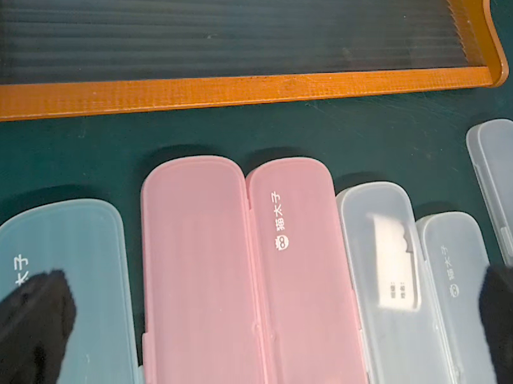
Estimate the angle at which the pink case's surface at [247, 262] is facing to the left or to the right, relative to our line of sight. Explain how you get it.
Normal (right, down, forward): (0.42, -0.07, -0.90)
Result: 24 deg to the right
